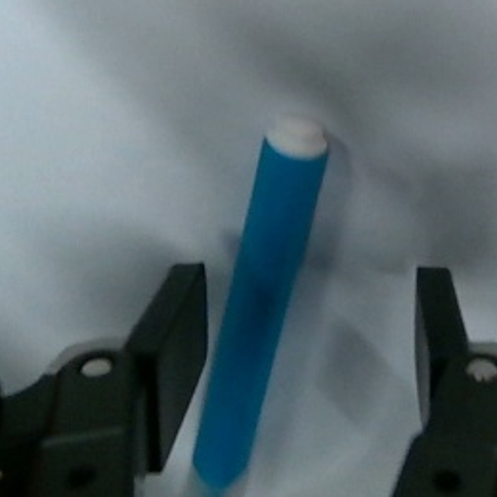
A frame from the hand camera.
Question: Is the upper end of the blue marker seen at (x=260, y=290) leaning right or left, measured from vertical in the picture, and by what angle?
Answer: Right by 14°.

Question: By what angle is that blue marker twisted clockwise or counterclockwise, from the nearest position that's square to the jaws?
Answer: Clockwise by 15°.

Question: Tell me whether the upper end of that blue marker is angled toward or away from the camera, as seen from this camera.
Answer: Toward.

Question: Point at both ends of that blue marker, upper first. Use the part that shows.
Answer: (x=303, y=119) and (x=210, y=489)

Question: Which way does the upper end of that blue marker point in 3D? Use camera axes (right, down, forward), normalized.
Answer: x=0.20, y=-0.86, z=-0.48

